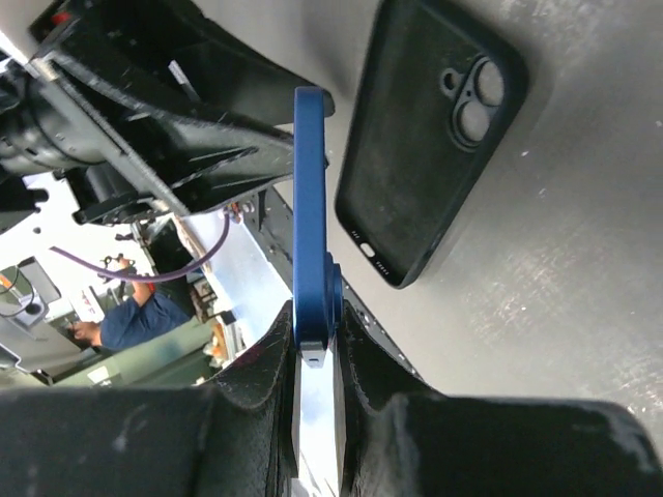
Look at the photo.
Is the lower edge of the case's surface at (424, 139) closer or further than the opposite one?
further

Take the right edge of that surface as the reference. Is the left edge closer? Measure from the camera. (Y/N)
N

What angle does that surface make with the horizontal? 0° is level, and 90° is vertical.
1 degree

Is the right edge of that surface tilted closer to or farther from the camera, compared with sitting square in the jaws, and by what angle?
54 degrees closer

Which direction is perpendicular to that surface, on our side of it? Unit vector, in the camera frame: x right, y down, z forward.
(-0.80, 0.41, -0.43)

